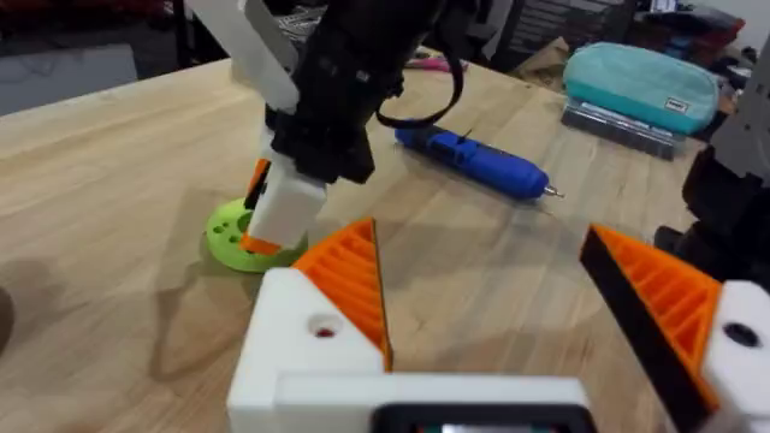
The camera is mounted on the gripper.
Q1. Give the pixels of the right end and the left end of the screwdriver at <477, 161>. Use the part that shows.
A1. <562, 198> and <397, 127>

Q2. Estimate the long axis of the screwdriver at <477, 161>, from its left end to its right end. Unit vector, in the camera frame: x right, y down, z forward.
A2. (0.82, 0.43, -0.38)

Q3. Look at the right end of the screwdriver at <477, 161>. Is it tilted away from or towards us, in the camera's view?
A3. towards us

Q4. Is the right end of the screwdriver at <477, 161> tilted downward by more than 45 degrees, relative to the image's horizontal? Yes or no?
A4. no

